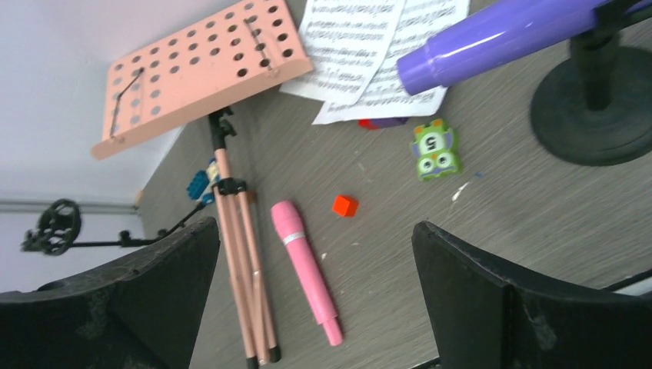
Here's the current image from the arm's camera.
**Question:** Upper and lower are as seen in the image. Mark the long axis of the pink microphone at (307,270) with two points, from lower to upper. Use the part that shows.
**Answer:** (338,345) and (279,202)

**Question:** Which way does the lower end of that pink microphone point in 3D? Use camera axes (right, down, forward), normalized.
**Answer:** [0.40, 0.85, -0.34]

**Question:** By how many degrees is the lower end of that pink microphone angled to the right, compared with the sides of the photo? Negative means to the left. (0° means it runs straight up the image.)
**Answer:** 22

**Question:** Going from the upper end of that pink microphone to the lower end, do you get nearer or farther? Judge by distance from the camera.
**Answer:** nearer

